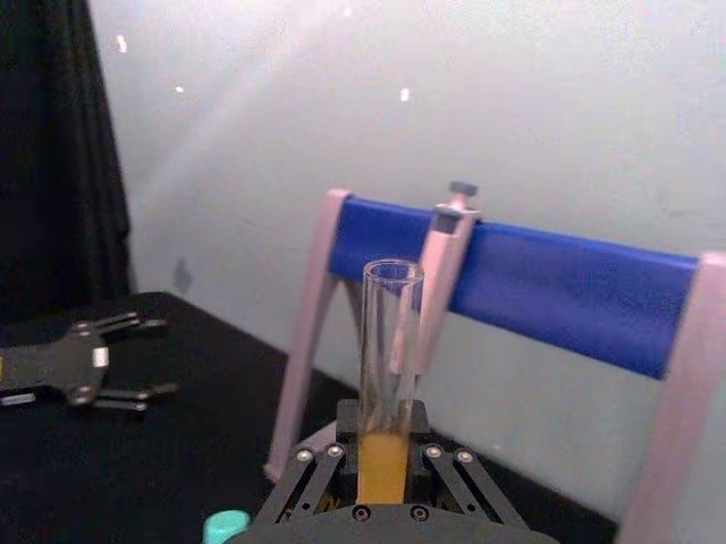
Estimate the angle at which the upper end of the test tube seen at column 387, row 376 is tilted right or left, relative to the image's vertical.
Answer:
3 degrees right.
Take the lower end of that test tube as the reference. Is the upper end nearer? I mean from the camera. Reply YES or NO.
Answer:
YES
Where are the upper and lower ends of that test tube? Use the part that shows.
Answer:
column 393, row 260 and column 381, row 504
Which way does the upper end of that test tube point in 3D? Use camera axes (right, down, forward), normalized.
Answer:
x=0.02, y=-0.93, z=-0.36
